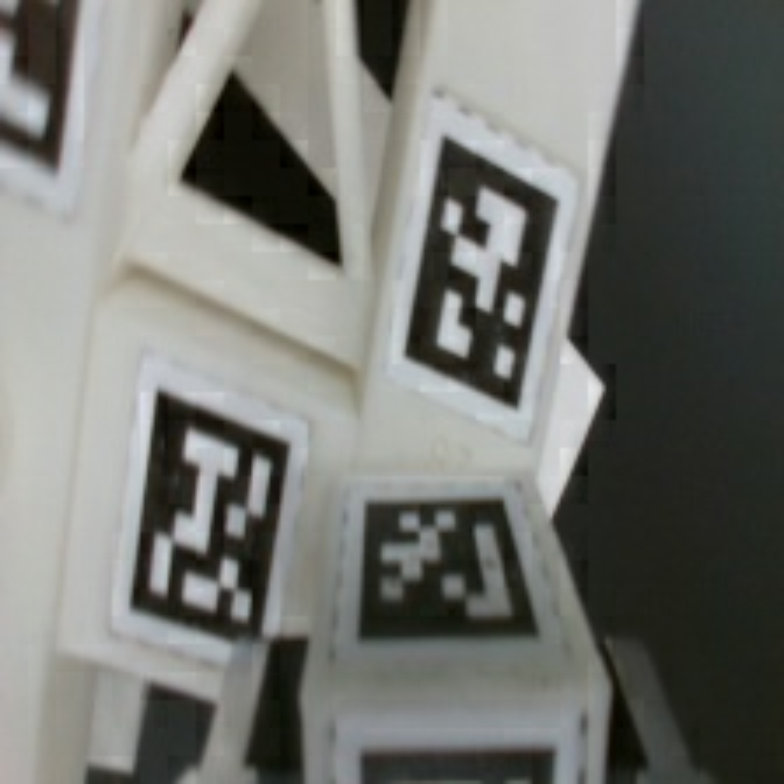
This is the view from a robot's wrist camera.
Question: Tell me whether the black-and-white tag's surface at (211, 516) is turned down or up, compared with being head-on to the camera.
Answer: Down

